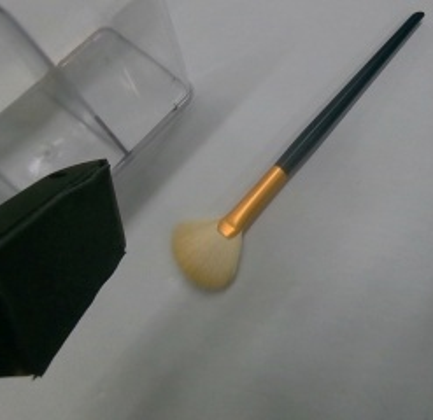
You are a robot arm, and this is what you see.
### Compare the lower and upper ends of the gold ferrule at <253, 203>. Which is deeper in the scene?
Upper.

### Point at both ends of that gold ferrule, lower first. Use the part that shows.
<224, 235> and <283, 170>

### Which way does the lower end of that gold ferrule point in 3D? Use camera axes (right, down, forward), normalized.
(-0.67, 0.74, -0.12)

